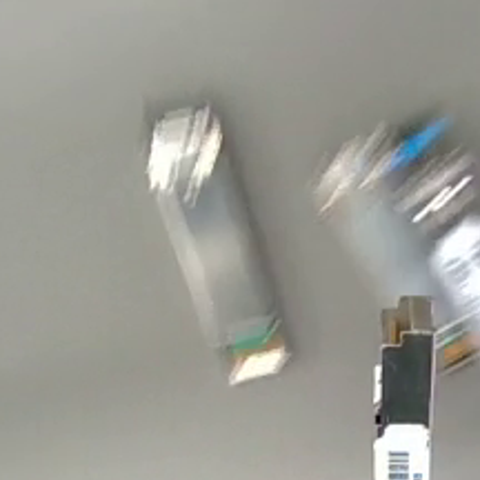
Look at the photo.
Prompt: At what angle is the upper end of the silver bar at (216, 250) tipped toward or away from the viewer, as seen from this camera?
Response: 7° toward.

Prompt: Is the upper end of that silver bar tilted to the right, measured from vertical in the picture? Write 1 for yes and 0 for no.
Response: 0

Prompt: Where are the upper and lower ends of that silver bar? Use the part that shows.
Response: (165, 114) and (264, 376)

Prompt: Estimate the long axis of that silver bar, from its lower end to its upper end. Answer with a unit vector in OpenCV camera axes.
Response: x=-0.33, y=-0.94, z=-0.11

